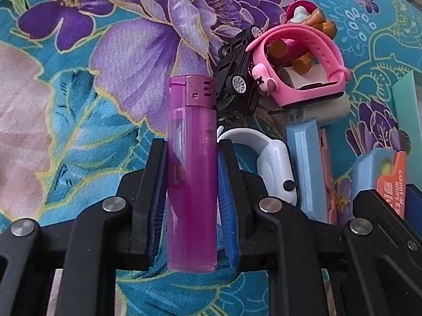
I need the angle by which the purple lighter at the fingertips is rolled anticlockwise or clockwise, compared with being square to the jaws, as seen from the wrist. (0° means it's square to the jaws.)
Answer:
0°
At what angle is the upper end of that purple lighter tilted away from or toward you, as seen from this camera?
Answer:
2° away
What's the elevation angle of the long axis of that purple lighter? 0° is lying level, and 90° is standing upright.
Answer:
11°
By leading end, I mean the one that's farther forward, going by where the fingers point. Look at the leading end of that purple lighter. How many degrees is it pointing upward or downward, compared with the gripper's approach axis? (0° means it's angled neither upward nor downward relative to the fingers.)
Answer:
53° up
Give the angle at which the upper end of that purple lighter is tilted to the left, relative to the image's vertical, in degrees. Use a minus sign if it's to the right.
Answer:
0
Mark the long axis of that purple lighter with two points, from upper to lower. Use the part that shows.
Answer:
column 192, row 74 and column 191, row 272
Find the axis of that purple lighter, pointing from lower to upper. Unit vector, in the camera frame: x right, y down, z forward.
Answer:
[-0.01, -1.00, 0.08]
